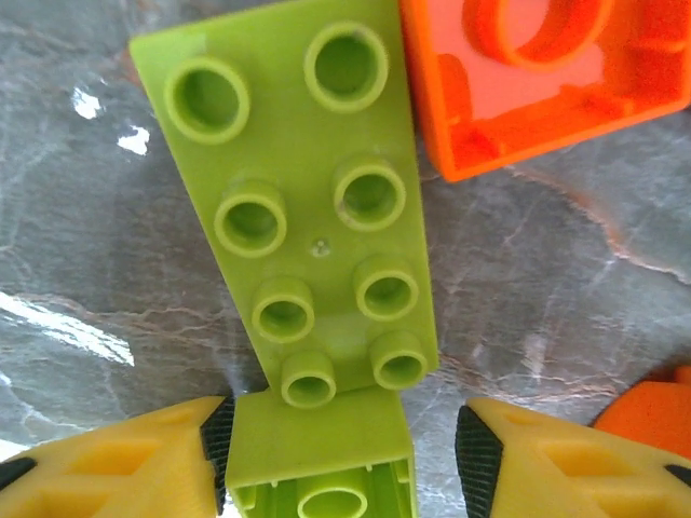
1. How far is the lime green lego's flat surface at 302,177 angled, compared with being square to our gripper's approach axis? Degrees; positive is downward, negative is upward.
7
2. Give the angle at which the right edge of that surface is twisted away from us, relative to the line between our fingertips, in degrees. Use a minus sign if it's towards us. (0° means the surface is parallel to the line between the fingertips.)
5
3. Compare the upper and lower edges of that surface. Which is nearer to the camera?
Upper
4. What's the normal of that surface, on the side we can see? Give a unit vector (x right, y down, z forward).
[0.08, 0.53, -0.84]
